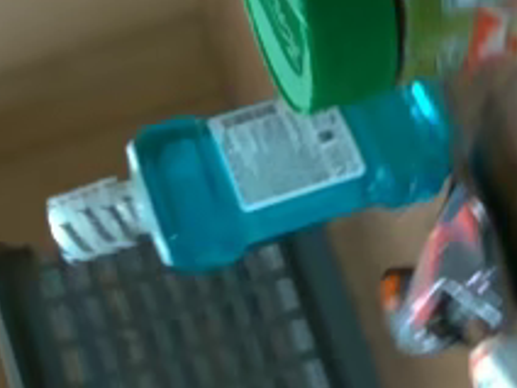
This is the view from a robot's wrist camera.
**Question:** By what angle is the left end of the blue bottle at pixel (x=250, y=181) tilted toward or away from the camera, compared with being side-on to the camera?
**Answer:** Toward the camera by 5°

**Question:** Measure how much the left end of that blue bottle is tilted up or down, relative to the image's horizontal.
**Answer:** Down by 13°

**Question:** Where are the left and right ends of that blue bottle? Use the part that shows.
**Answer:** (x=51, y=228) and (x=453, y=133)

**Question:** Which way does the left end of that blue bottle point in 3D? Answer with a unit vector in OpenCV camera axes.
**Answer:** x=-0.97, y=0.23, z=-0.08

